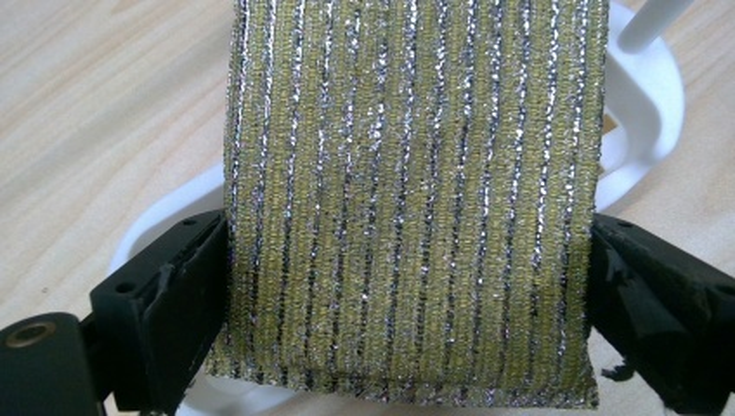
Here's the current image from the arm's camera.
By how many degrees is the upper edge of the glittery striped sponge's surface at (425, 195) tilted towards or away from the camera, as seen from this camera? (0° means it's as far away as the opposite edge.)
0 degrees
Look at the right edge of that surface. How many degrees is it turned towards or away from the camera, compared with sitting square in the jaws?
4 degrees towards
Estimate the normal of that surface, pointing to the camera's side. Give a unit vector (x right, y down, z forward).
[-0.06, 0.03, -1.00]
